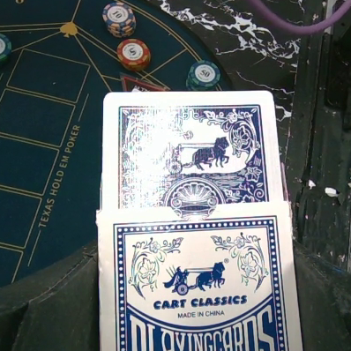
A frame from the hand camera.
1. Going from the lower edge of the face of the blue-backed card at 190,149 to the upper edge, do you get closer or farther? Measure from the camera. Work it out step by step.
Normal (right, down, forward): x=-0.03, y=-0.32, z=-0.95
Result: Farther
